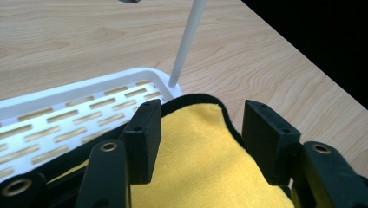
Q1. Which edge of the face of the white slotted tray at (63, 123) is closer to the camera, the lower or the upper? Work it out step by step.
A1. Normal (right, down, forward): (0.30, -0.53, -0.79)
Result: the lower edge

